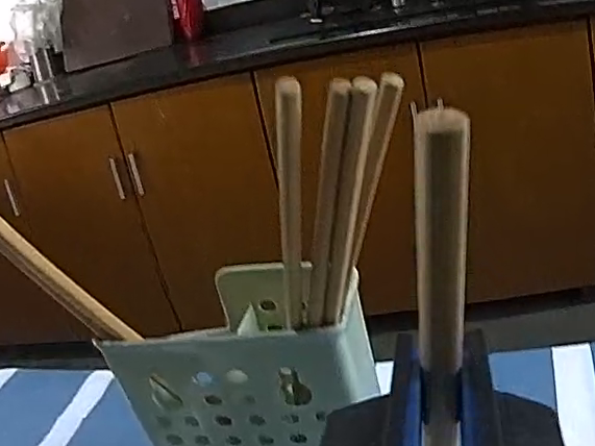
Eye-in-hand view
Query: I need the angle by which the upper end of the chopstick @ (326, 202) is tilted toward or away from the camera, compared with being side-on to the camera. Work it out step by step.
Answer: Ends: upper (342, 78); lower (313, 326)
Axis, lower to upper (right, down, forward): [0.05, -0.69, -0.72]
Result: 46° toward.
